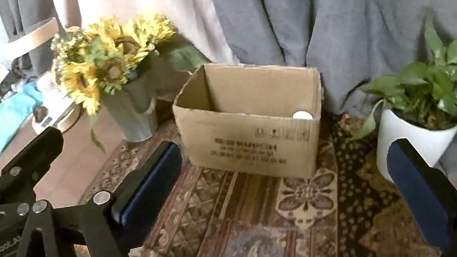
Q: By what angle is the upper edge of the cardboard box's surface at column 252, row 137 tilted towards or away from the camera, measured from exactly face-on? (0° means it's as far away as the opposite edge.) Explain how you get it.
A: Normal (right, down, forward): (-0.28, 0.69, -0.66)
Result: Towards by 47 degrees
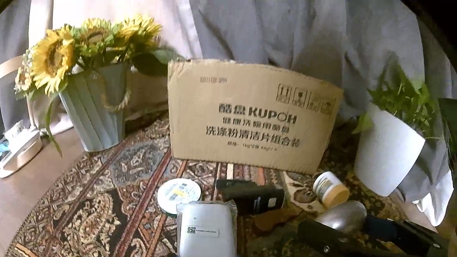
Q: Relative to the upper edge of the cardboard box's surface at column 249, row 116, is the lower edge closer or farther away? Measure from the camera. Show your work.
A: Normal (right, down, forward): (-0.03, 0.40, -0.92)
Result: Farther away
